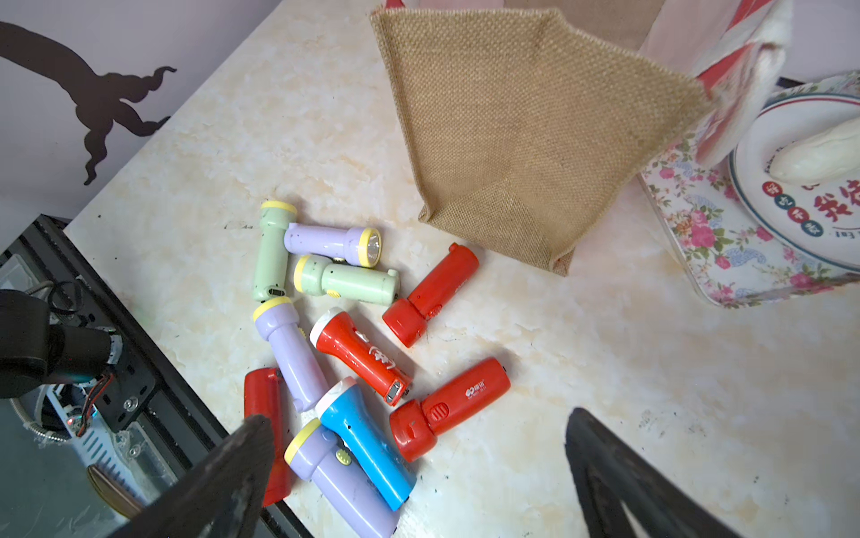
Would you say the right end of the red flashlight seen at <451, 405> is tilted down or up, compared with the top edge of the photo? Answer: Up
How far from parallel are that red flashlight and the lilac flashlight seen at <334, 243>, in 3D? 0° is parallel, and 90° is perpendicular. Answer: 43°
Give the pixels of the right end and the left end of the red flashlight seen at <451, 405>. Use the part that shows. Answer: <504, 369> and <396, 442>
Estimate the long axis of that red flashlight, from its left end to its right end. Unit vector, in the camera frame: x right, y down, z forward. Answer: x=0.86, y=-0.49, z=0.12
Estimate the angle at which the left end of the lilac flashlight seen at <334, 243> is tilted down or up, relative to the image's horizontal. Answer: Up by 8°
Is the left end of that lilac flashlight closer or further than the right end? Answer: Further
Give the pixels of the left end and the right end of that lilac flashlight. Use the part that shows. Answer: <284, 237> and <381, 250>
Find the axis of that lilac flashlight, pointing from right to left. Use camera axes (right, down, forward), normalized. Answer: x=-0.96, y=-0.13, z=0.26
